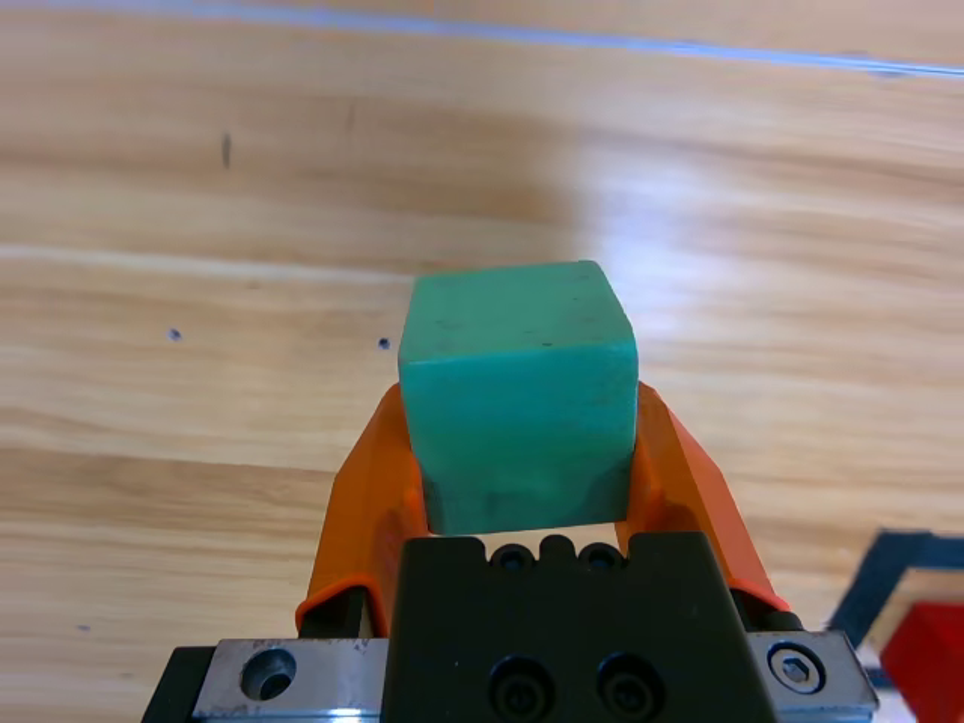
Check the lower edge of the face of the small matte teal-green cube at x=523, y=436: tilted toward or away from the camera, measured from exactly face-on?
away
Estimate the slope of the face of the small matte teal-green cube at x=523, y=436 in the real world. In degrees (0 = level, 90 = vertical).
3°
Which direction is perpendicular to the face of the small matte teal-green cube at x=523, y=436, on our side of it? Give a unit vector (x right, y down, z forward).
(0.02, 0.47, -0.88)
